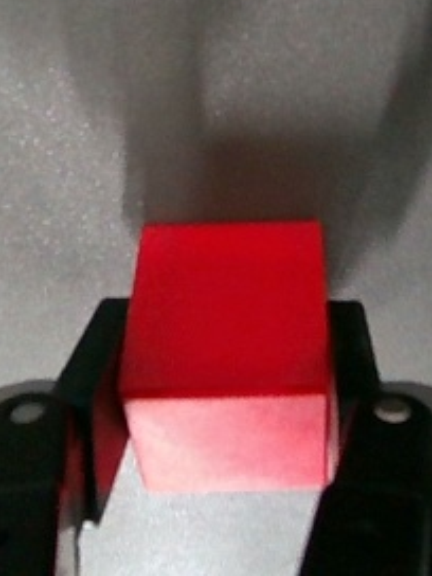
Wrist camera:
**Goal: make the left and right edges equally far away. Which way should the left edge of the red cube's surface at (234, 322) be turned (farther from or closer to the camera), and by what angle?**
turn it 5 deg closer to the camera

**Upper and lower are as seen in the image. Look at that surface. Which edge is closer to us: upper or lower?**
the lower edge

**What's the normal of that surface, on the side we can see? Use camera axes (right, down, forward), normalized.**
x=-0.08, y=-0.59, z=-0.80

